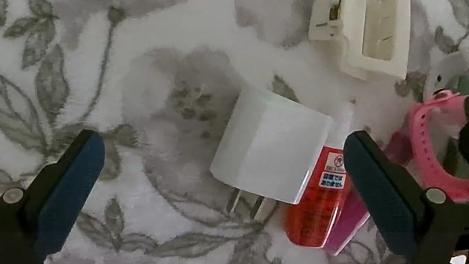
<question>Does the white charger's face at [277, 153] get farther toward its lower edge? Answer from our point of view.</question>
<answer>Yes.</answer>
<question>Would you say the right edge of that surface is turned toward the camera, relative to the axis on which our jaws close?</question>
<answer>No.</answer>
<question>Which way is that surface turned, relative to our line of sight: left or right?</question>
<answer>Right.</answer>
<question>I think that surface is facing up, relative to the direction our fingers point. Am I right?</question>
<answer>Yes.</answer>
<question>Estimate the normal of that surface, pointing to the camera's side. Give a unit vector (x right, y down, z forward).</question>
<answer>(0.23, 0.16, -0.96)</answer>
